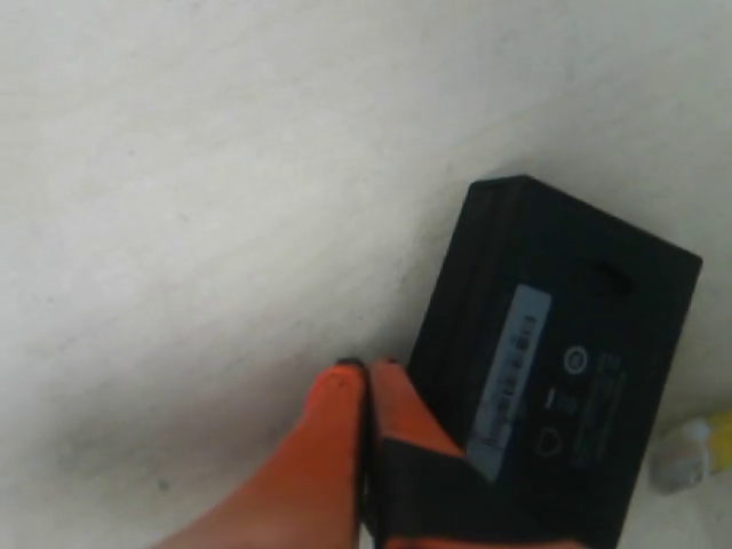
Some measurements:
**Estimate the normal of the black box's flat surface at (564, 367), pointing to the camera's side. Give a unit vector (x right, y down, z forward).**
(0.32, 0.03, -0.95)

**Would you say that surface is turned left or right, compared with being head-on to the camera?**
right

